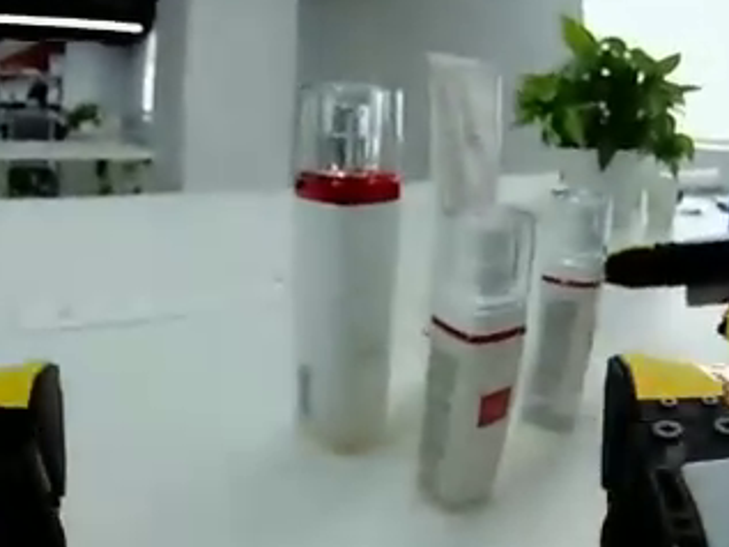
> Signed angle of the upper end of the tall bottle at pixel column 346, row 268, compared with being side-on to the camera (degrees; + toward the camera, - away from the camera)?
14
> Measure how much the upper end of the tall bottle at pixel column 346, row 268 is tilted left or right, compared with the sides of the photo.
3 degrees right
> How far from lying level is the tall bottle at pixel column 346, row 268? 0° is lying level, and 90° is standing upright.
85 degrees
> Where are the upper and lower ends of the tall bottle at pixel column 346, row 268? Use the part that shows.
column 353, row 83 and column 336, row 451
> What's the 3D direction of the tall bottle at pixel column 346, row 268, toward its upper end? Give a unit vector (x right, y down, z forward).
[0.04, -0.97, -0.22]
